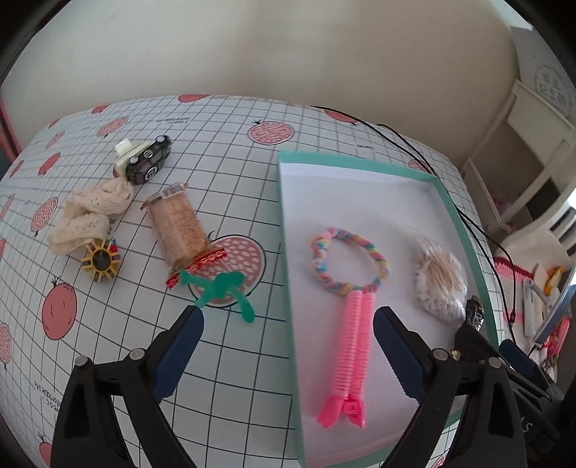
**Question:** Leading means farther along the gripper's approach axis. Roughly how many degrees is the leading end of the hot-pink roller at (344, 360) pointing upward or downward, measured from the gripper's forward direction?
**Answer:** 46° up.

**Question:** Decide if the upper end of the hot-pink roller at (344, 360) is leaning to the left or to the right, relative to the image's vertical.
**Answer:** Right.

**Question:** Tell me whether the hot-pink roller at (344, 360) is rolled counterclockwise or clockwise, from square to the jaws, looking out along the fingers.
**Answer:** CW.

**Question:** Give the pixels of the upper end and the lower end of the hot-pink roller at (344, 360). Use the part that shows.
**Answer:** (355, 290) and (329, 428)

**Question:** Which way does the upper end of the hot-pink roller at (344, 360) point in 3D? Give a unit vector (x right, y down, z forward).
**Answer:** (0.22, -0.83, 0.52)

